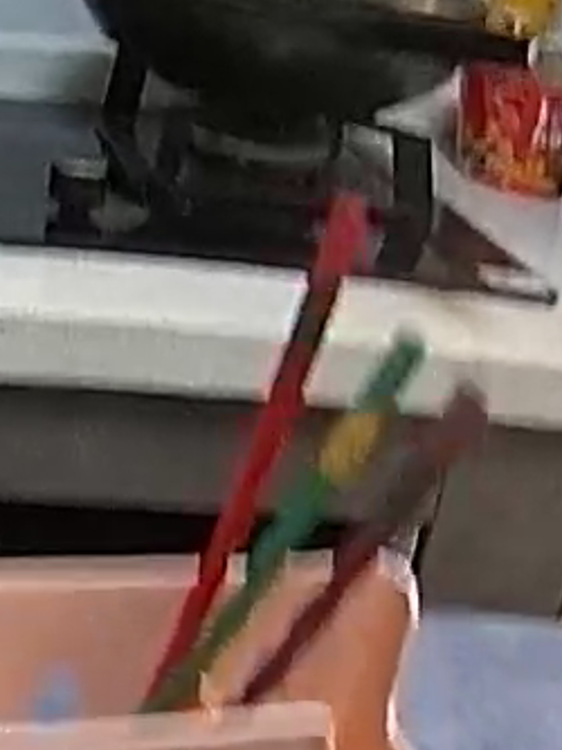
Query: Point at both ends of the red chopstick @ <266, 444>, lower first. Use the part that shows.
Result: <162, 688> and <358, 195>
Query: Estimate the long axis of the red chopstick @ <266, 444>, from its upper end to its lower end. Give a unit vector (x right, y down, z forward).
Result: [-0.37, 0.92, 0.10]
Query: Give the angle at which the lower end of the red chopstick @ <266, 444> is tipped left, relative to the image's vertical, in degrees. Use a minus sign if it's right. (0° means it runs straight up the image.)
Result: 22
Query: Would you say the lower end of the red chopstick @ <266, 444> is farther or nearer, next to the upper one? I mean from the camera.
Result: Farther
